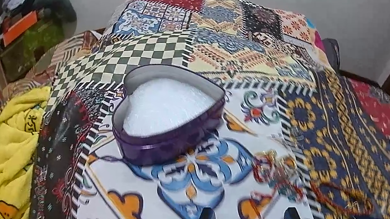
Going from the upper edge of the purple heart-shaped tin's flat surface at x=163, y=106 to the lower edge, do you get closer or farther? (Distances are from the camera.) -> Closer
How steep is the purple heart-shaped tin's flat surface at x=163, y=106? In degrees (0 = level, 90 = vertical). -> 6 degrees
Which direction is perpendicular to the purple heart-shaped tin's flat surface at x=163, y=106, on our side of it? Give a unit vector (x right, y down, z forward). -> x=0.06, y=-0.73, z=-0.68
